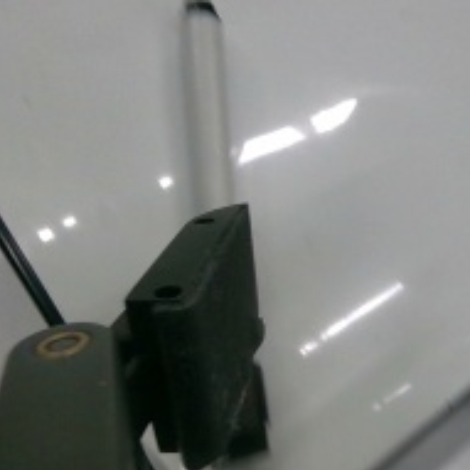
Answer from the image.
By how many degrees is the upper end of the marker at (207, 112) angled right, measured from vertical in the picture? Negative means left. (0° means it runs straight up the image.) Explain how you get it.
Ends: upper (198, 0); lower (214, 212)
Result: -4
